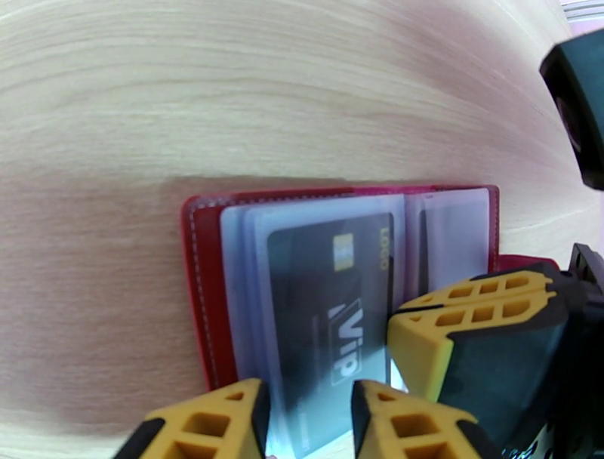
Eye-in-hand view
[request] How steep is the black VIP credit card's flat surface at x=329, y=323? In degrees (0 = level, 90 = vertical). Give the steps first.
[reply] Normal (right, down, forward): [0.55, 0.07, -0.83]
Up: [0.43, 0.07, -0.90]
Result: 8 degrees
